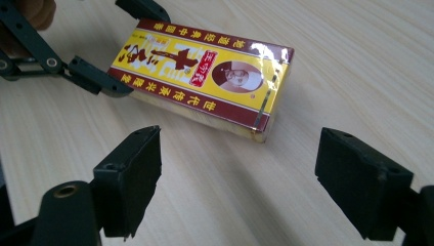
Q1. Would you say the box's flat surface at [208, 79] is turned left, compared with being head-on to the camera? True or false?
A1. true

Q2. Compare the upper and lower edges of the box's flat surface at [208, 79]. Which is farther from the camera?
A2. upper

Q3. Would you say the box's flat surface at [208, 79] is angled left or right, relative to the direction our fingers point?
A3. left

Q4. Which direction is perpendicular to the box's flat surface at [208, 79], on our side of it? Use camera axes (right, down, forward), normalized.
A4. x=-0.18, y=-0.35, z=-0.92

